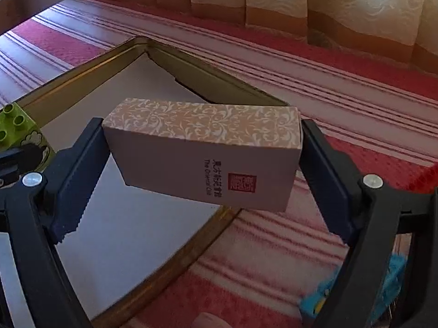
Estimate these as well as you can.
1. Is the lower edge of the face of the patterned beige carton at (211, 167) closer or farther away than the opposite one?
farther away
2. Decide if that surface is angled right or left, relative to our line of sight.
left
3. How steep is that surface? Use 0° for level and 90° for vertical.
79 deg
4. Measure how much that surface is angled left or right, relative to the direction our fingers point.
14 deg left
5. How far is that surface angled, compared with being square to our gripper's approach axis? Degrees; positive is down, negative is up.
7
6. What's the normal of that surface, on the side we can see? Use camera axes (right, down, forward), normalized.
(-0.18, 0.69, -0.70)
